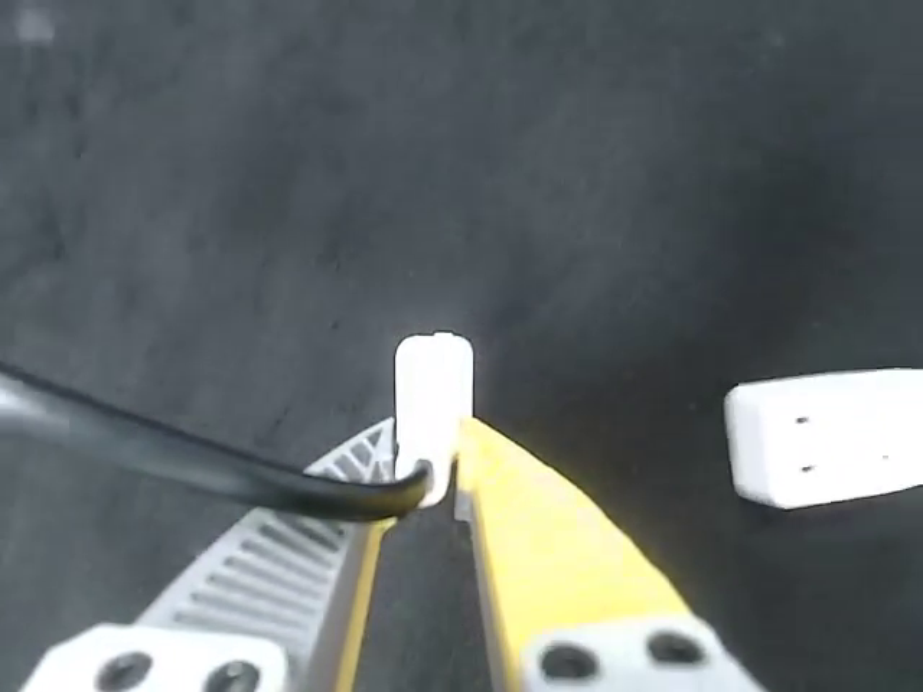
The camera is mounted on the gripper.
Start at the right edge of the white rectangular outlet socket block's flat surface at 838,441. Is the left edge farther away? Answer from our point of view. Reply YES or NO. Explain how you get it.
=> Normal (right, down, forward): (0.09, 0.04, -0.99)
Result: NO
